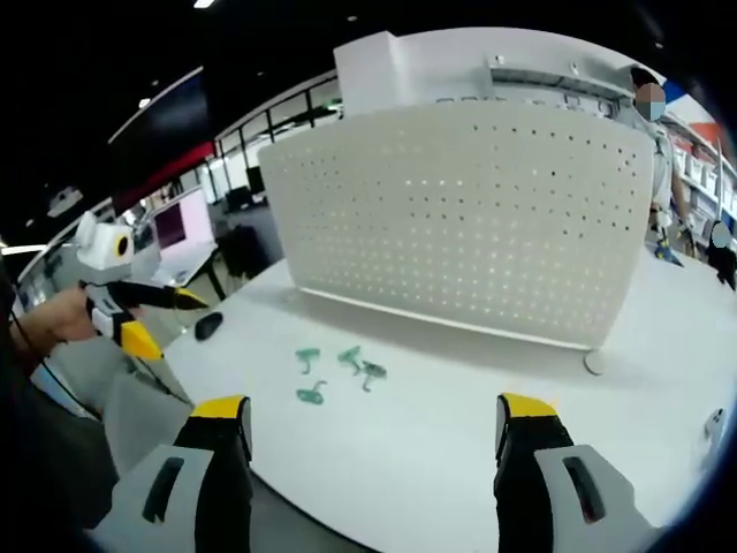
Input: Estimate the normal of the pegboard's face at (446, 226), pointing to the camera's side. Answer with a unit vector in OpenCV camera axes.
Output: (-0.50, 0.50, -0.71)
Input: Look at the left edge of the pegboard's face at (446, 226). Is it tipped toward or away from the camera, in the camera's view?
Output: away from the camera
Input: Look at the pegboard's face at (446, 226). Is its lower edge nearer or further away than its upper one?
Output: further away
